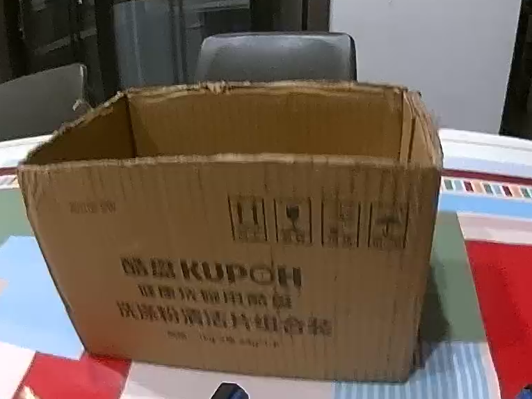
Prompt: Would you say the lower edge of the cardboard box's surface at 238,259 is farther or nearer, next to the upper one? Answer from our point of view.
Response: farther

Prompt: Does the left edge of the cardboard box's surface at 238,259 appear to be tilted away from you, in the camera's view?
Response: yes

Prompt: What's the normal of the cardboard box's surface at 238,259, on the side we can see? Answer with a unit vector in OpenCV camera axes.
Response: x=-0.22, y=0.49, z=-0.84

